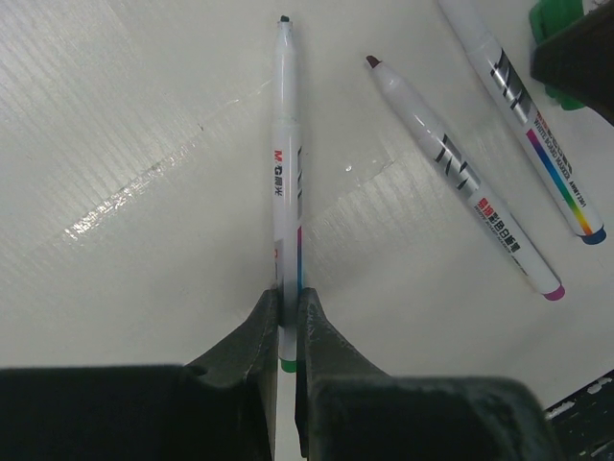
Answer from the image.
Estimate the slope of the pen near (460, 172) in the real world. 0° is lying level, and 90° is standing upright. 2°
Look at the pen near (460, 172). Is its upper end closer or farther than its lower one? closer
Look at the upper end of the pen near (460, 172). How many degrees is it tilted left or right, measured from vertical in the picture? 38° left
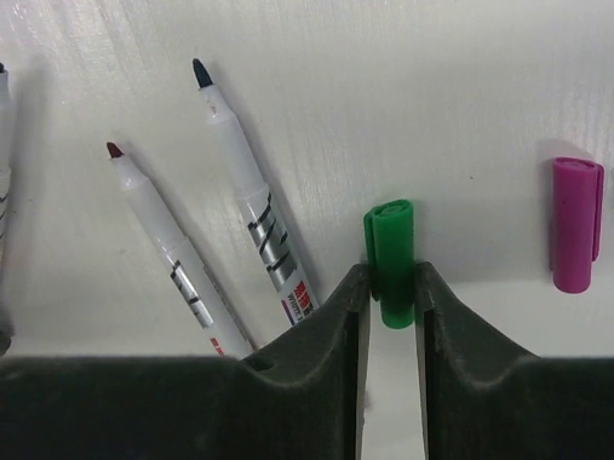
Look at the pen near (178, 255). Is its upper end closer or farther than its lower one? closer
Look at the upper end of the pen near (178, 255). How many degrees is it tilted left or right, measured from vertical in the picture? 31° left
